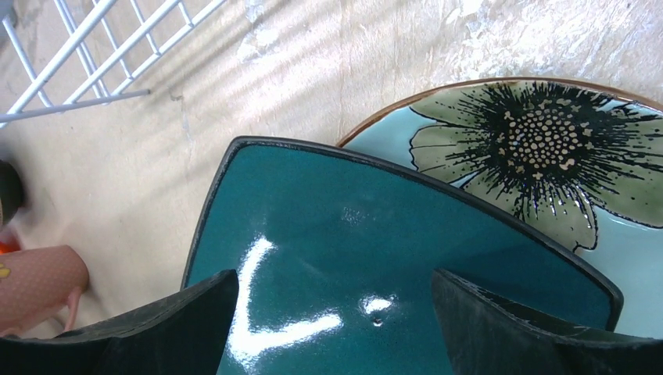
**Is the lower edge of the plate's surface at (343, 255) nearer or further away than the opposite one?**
further away

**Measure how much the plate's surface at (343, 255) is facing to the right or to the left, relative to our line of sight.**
17 deg left

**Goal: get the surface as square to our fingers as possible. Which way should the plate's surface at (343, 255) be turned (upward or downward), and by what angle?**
turn it 30 deg down

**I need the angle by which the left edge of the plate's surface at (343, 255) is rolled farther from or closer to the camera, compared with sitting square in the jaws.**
17 deg farther

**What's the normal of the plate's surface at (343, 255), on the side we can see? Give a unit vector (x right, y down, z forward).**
x=-0.30, y=0.20, z=-0.93

